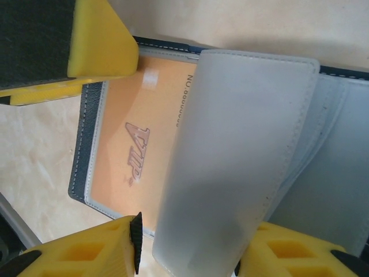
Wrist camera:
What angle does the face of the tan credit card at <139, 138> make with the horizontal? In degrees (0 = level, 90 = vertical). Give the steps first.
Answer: Normal (right, down, forward): (-0.45, 0.08, -0.89)
Up: (-0.47, 0.04, -0.88)
Result: 3 degrees
